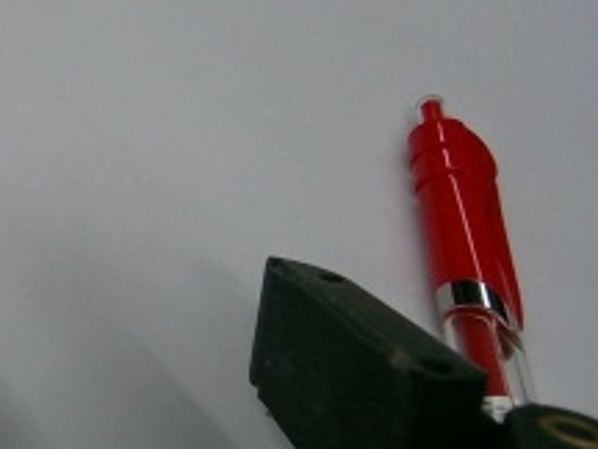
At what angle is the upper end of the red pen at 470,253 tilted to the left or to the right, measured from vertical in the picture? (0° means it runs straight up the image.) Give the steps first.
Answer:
Ends: upper 435,96; lower 507,419
Result: to the left by 13 deg
